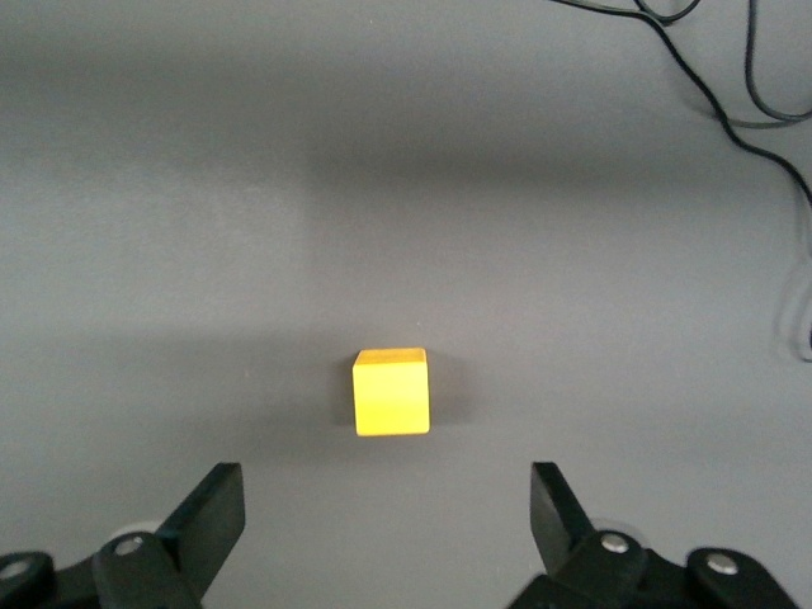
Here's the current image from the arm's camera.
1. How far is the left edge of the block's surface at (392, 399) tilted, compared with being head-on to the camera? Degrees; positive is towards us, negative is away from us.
4
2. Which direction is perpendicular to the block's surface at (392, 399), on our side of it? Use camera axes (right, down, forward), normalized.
[0.09, 0.06, -0.99]
